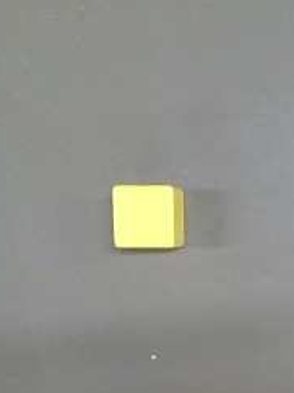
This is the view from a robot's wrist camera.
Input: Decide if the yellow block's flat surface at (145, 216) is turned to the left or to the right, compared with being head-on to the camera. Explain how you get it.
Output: Normal (right, down, forward): [-0.21, -0.03, -0.98]
Result: left
